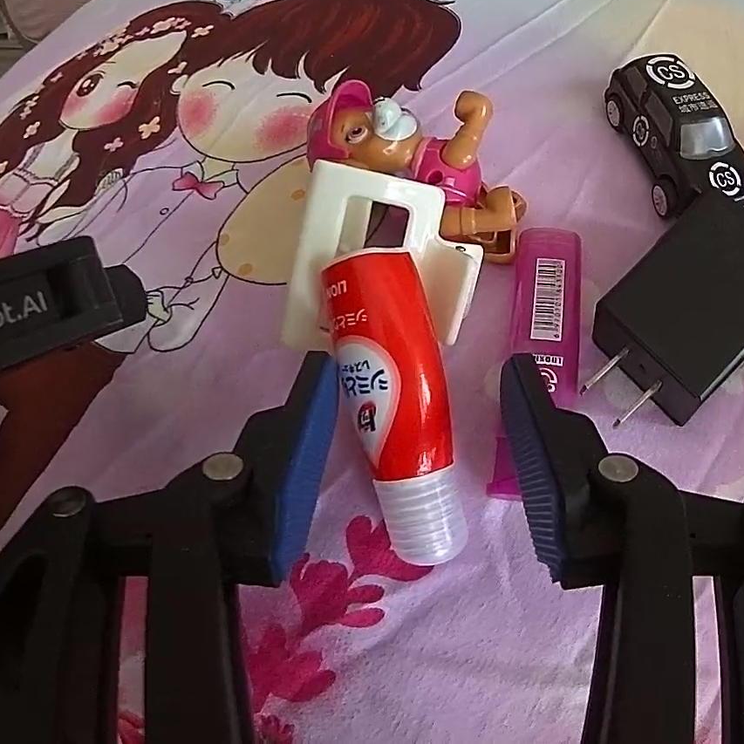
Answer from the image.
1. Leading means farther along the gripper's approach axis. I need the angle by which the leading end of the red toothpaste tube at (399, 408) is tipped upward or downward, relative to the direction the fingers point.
64 degrees upward
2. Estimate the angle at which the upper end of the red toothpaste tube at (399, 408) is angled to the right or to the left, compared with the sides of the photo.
11 degrees to the left
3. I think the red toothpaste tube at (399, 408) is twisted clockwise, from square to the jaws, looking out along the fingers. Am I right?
no
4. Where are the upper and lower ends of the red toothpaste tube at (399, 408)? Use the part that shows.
(369, 249) and (431, 565)
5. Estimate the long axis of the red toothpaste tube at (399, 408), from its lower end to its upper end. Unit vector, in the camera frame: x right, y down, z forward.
[-0.18, -0.98, -0.06]
